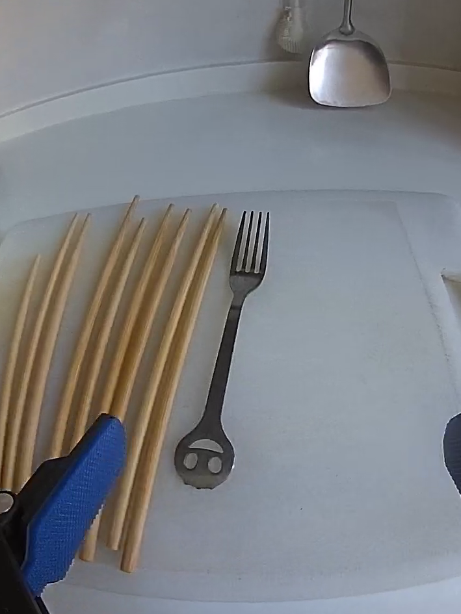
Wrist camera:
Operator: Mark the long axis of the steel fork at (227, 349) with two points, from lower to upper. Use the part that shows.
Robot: (197, 487) and (261, 211)
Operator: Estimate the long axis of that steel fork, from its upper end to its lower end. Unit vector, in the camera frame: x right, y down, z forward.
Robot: (-0.20, 0.79, -0.57)
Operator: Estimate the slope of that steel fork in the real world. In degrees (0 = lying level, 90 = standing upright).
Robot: 0 degrees
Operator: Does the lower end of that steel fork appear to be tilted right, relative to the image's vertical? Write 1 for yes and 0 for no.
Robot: 0
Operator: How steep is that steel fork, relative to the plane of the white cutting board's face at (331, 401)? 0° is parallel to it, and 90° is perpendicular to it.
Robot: 0 degrees
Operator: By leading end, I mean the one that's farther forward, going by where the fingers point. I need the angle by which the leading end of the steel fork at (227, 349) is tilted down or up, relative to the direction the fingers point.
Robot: 40 degrees up
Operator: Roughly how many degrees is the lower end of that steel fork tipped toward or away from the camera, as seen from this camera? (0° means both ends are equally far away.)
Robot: 33 degrees toward
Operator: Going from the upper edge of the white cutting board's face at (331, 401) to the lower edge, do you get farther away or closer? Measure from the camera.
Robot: Closer
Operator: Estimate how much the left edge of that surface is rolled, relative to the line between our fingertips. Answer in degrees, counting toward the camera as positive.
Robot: 0
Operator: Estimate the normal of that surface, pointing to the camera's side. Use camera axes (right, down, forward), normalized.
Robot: (-0.11, -0.60, -0.79)
